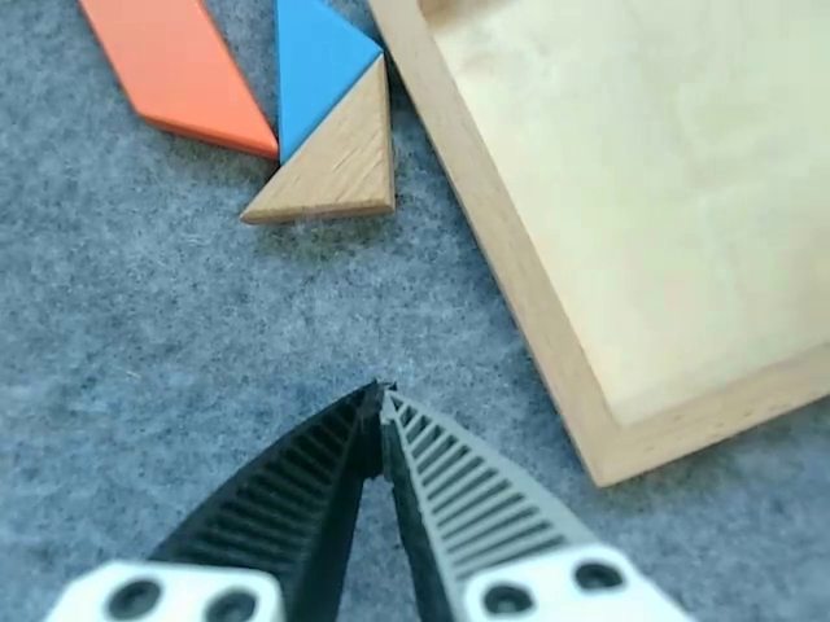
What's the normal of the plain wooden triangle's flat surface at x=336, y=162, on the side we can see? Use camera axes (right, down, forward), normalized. (-0.13, -0.11, -0.99)
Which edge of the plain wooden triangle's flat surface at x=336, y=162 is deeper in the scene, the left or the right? The left edge.
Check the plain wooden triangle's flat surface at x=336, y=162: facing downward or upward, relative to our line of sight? Upward.
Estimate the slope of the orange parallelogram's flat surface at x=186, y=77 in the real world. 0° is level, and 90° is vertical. 2°.
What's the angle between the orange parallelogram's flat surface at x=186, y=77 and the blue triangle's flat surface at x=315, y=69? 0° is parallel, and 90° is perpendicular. 0°.
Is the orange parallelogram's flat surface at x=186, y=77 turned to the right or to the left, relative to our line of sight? To the left.
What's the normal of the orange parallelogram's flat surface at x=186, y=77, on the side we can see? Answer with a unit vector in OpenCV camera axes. (-0.09, -0.07, -0.99)
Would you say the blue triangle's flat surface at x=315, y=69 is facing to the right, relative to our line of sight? Nope.
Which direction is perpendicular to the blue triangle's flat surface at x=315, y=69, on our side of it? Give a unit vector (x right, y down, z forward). (-0.09, -0.06, -0.99)
